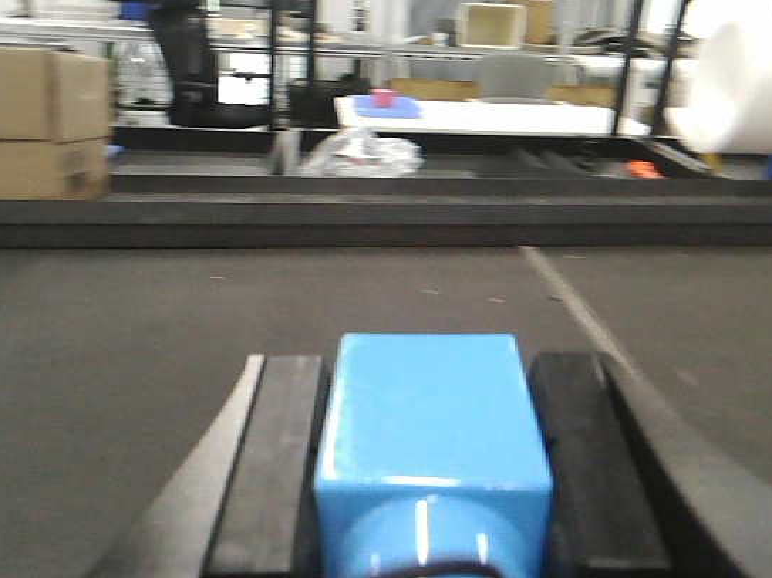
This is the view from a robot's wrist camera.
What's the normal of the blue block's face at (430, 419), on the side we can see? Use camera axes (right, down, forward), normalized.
x=0.03, y=-0.88, z=-0.47

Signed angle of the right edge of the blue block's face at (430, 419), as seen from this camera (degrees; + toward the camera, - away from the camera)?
-6

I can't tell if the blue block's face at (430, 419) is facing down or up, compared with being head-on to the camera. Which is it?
up

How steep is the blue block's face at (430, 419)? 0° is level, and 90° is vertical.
2 degrees

